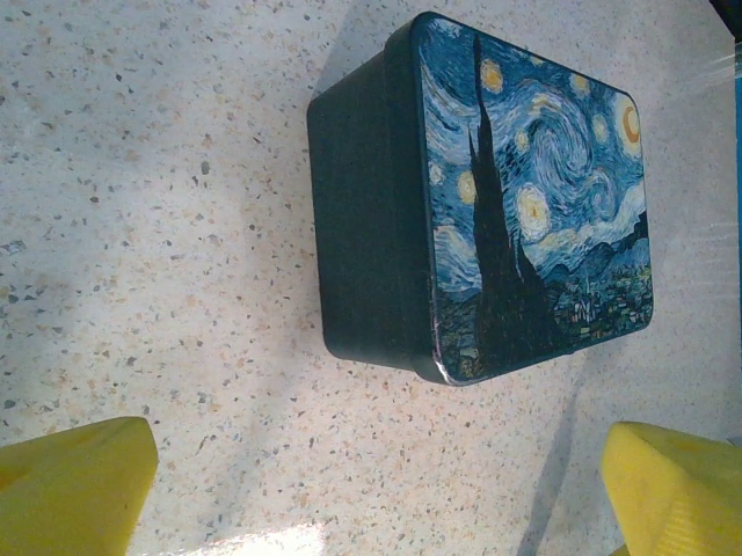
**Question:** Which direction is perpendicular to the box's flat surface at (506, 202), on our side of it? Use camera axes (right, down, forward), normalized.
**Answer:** x=0.60, y=-0.04, z=-0.80

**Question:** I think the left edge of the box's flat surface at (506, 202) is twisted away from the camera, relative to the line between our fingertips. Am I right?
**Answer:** No

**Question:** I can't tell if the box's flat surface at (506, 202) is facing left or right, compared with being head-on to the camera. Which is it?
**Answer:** Right

